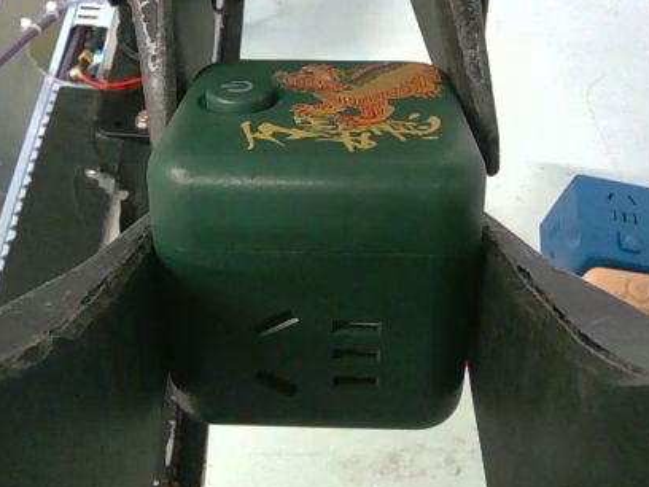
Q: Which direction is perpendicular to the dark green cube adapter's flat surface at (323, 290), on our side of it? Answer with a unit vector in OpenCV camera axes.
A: x=-0.04, y=0.54, z=-0.84
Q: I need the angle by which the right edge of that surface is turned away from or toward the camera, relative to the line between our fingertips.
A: toward the camera by 2 degrees
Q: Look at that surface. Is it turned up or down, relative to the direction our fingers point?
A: up
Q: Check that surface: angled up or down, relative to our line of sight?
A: down
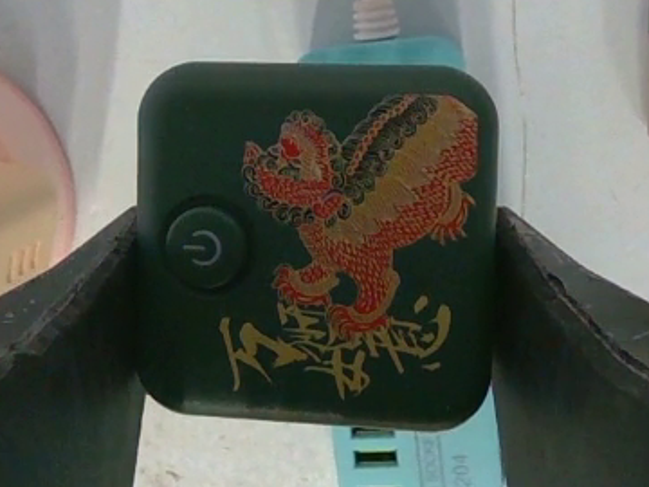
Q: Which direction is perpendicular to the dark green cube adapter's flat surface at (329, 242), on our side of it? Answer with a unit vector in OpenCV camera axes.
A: x=-0.11, y=0.17, z=-0.98
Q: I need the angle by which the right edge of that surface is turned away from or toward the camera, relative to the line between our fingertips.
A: toward the camera by 6 degrees
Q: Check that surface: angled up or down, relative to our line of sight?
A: down
